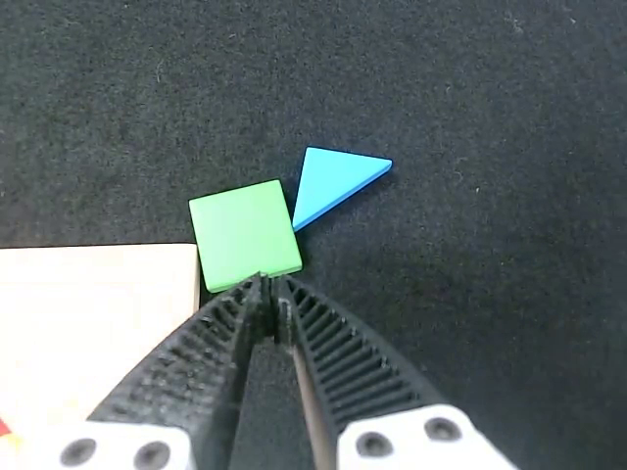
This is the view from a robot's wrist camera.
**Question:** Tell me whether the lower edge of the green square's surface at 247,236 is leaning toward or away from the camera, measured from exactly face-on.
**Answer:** toward the camera

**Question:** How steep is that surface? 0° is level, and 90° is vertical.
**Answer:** 1°

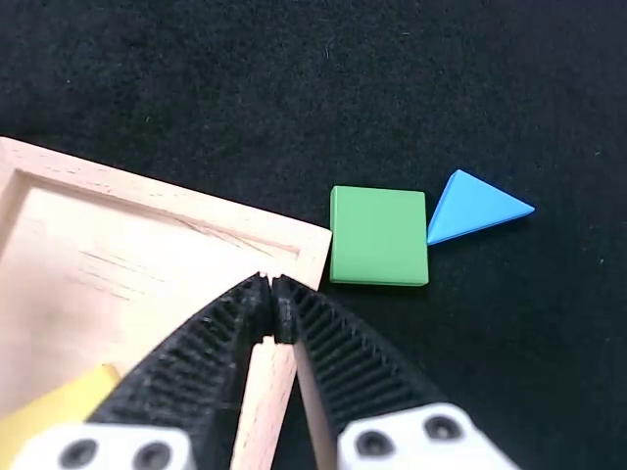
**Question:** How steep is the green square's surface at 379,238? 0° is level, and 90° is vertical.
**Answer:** 1°

